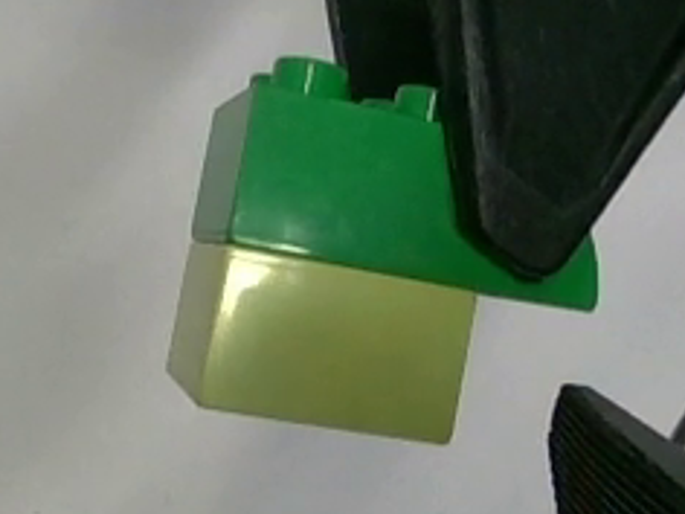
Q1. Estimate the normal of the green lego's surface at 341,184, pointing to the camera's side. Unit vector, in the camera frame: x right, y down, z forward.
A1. (0.27, -0.17, -0.95)

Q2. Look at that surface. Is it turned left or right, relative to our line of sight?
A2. right

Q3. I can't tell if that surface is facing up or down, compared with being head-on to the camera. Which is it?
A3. up

